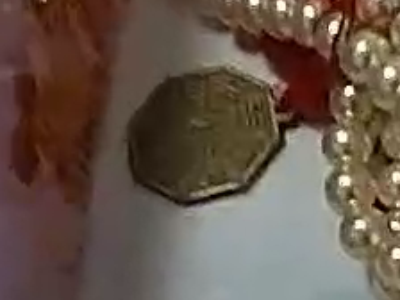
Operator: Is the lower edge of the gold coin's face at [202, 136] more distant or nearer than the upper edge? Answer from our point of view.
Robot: nearer
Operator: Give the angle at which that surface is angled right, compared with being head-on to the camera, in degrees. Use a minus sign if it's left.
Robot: -18
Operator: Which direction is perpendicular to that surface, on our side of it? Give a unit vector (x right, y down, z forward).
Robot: x=-0.26, y=-0.53, z=-0.81
